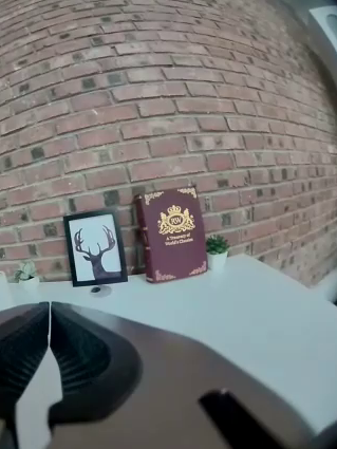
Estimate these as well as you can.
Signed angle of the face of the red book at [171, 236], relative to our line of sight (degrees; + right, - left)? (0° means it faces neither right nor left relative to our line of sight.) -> 25
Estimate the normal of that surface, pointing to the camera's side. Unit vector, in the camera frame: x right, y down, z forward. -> [0.41, -0.06, -0.91]
